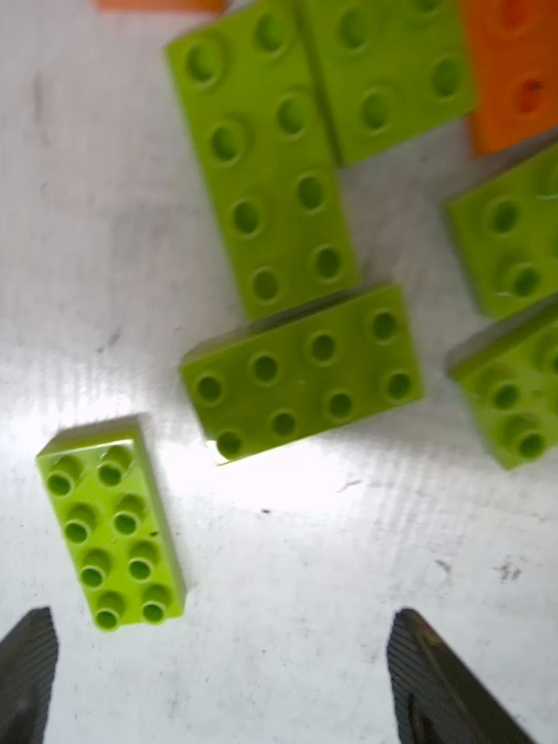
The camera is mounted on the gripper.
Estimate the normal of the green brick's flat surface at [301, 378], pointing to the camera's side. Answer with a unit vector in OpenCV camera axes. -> [0.12, 0.27, -0.96]
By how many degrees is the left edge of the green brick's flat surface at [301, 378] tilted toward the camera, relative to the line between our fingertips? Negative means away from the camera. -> 0
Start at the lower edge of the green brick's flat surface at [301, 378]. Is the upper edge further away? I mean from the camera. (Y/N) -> N
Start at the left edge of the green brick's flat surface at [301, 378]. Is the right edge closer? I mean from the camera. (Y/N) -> N
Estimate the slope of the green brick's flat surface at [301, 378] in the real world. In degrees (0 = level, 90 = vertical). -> 0°.
